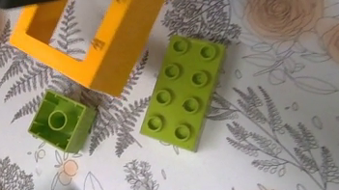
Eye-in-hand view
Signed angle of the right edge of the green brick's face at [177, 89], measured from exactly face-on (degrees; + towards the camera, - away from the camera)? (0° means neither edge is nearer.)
7
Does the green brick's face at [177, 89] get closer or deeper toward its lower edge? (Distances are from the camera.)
closer
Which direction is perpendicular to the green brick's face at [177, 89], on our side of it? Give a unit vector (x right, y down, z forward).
[-0.14, -0.20, -0.97]
